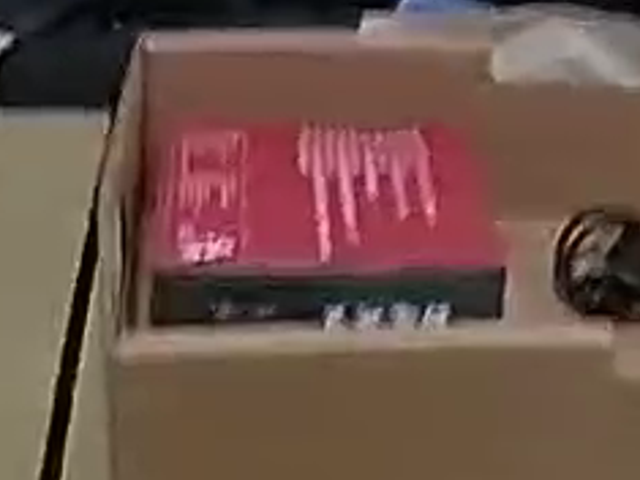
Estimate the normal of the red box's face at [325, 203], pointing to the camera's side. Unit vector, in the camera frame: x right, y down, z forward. (0.03, -0.88, -0.48)
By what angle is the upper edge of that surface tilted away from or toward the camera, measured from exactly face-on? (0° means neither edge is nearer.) 63° away from the camera.
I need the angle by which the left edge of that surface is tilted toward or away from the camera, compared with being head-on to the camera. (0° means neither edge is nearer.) 5° toward the camera.
